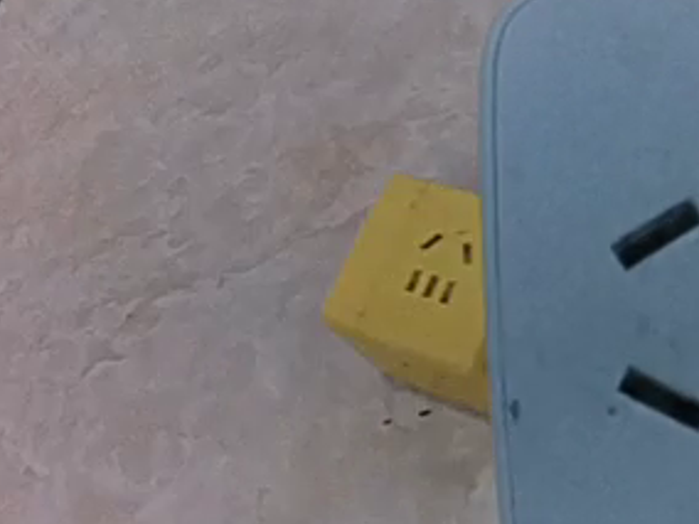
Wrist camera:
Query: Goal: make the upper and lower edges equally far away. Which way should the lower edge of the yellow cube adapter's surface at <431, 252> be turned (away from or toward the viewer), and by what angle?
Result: Turn it away from the viewer by 26 deg
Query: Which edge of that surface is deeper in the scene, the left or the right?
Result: The left edge
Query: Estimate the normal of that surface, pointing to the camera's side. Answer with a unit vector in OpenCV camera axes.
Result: (-0.40, -0.41, -0.82)
